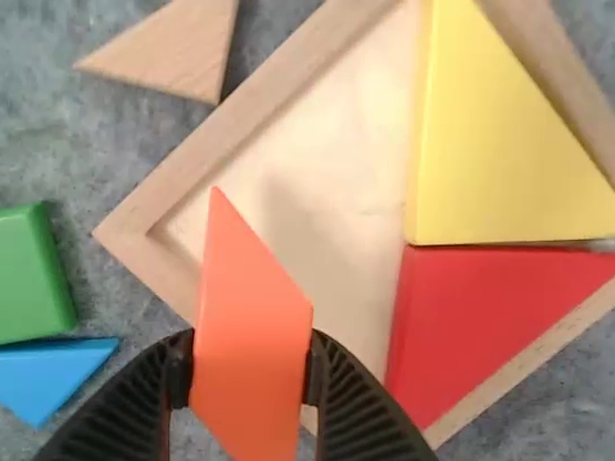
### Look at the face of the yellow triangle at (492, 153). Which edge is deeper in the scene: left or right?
right

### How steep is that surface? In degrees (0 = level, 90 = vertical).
1 deg

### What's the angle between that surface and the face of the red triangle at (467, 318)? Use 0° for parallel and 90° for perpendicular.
1 deg

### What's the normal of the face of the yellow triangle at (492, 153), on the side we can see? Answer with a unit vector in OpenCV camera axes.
(0.20, 0.22, -0.96)

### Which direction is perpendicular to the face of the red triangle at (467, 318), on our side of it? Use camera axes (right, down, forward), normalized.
(0.21, 0.23, -0.95)

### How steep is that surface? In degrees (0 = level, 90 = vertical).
2 deg

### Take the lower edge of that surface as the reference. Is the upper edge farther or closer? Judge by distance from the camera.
closer

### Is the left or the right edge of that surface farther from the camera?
right

